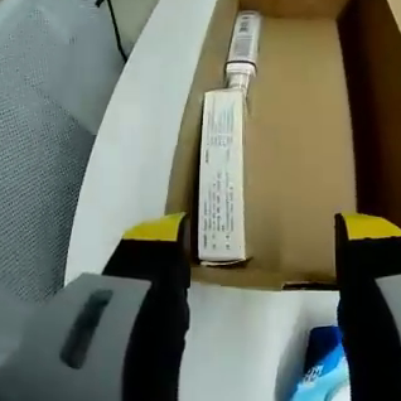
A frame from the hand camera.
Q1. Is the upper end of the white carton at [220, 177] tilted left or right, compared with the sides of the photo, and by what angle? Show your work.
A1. Ends: upper [220, 89]; lower [225, 264]
Result: Left by 2°.

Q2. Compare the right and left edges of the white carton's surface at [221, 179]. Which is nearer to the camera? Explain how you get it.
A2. Normal (right, down, forward): (-0.21, -0.20, -0.96)
Result: The right edge.

